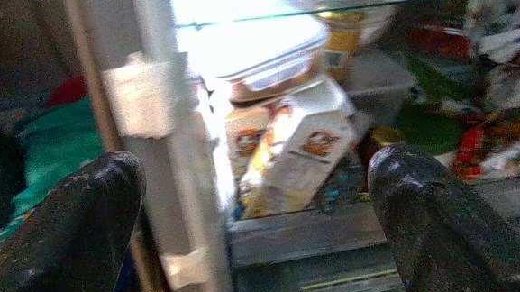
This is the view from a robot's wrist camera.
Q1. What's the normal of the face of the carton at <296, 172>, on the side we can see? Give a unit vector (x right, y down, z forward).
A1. [0.11, 0.56, -0.82]

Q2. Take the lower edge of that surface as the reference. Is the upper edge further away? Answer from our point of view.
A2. no

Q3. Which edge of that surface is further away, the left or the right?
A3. the right edge

